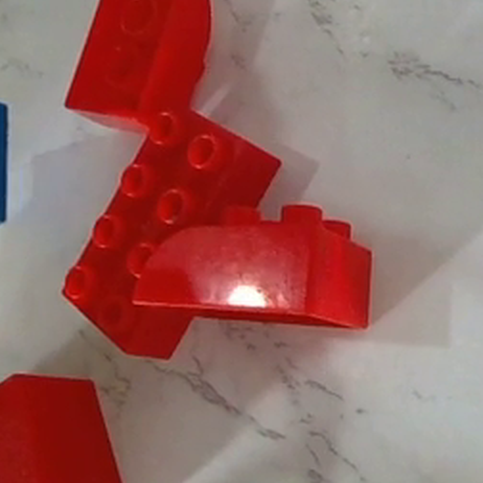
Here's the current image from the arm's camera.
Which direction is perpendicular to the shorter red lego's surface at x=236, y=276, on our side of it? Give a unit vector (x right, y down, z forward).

x=-0.50, y=-0.19, z=-0.85

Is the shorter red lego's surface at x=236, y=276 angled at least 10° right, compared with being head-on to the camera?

nope

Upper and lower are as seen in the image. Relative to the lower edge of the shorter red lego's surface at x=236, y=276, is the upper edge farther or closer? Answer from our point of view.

farther

